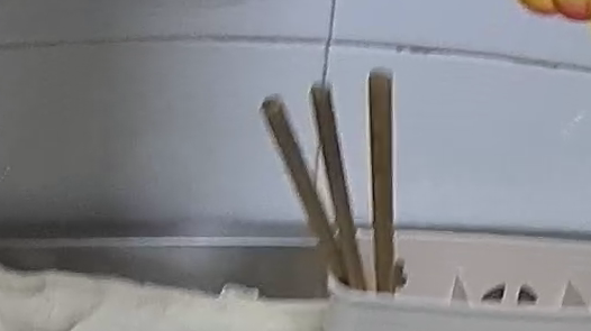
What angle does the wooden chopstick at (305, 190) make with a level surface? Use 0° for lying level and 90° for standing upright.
64°.
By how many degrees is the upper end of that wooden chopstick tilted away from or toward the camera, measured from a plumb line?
17° toward.
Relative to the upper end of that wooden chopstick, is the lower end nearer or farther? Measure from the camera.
Farther.
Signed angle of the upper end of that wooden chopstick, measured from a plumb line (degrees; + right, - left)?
-21
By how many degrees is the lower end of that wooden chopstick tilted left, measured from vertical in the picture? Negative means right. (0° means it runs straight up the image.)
-22
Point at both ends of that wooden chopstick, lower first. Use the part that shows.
(343, 283) and (269, 97)
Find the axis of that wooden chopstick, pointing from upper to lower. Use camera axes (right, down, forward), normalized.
x=0.31, y=0.78, z=0.55
